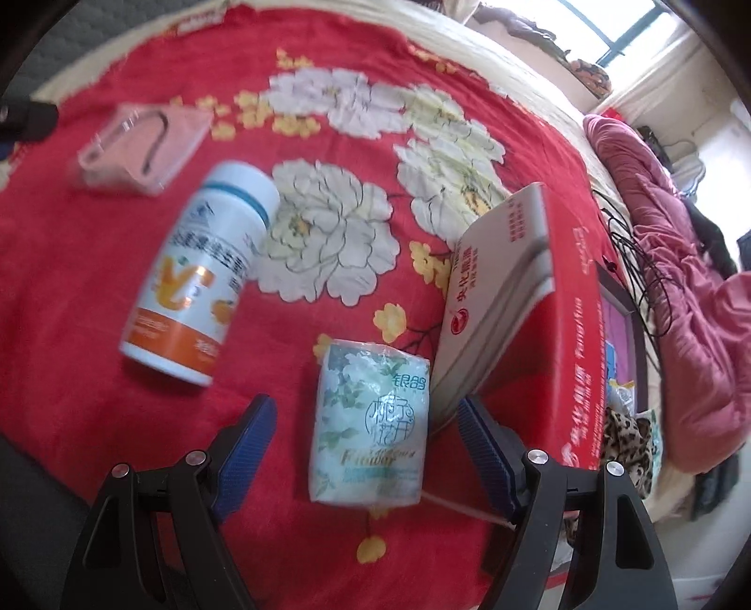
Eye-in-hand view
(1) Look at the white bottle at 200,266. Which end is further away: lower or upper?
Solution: Upper
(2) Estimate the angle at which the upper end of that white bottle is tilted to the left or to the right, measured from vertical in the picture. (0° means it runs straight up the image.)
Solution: Right by 24°
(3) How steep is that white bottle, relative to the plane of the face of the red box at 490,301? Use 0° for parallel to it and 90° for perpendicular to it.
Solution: 5°
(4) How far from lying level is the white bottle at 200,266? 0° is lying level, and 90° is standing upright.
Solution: 2°
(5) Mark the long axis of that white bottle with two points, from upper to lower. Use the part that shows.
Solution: 254,167 and 163,373
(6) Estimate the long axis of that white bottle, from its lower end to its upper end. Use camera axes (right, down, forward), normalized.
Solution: [0.19, -0.90, 0.39]
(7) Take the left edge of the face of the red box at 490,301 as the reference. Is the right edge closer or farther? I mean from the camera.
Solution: Closer
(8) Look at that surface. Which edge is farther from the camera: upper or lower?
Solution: Upper
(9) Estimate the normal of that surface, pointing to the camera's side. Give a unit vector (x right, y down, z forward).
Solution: [-0.86, -0.40, -0.31]
